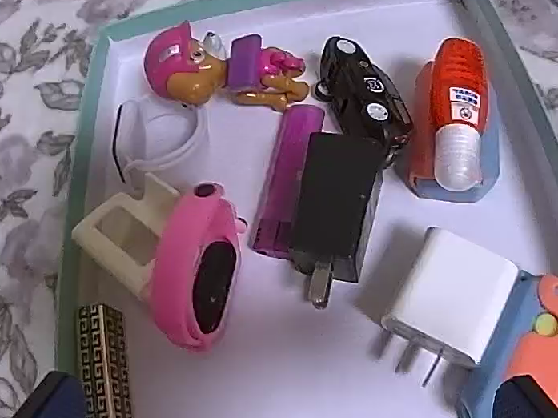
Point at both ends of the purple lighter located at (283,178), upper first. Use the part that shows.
(302,102) and (264,255)
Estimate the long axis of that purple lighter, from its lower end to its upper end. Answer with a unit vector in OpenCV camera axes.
[0.22, -0.90, 0.37]
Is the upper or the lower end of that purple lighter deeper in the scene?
Upper
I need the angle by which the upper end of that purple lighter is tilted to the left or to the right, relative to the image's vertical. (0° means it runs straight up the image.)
Right by 14°
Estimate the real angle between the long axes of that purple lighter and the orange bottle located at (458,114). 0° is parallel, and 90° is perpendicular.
3°
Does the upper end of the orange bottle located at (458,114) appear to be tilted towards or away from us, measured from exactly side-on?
Away
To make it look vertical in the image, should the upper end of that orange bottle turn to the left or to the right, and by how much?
Turn it left by 2°
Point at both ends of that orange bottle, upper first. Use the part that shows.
(458,38) and (454,191)
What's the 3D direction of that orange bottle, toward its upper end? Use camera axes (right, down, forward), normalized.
[0.19, -0.92, 0.33]
